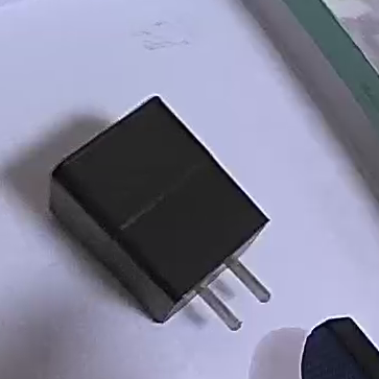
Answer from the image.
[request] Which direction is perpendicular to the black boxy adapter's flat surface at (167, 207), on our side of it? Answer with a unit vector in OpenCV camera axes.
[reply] x=0.23, y=-0.39, z=-0.89
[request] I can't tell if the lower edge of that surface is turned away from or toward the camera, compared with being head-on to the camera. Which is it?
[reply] Toward
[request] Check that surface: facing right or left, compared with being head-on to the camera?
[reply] Right
